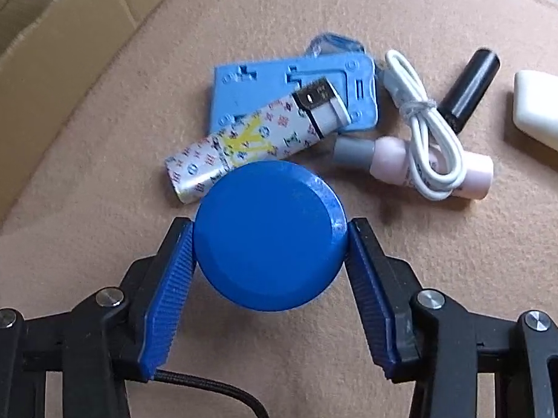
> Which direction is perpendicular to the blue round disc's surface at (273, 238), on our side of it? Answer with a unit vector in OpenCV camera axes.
(-0.01, -0.13, -0.99)
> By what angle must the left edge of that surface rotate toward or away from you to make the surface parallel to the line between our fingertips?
turn it 2° toward me
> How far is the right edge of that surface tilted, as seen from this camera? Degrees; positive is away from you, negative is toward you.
-1
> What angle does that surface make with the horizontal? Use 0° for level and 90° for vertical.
8°
